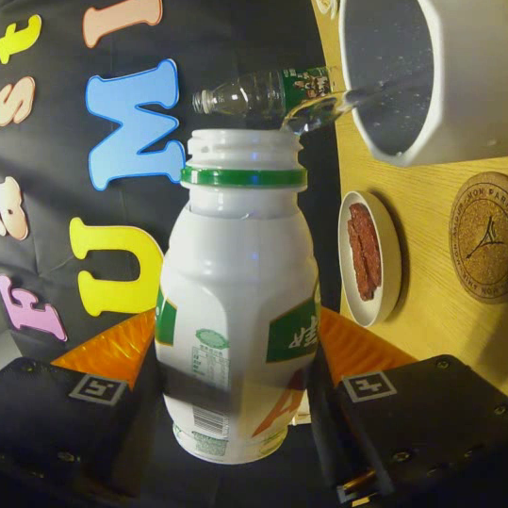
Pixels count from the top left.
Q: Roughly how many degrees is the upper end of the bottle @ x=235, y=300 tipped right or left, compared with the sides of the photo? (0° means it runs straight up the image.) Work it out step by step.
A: Ends: upper x=252, y=129; lower x=216, y=463
Result: 6° right
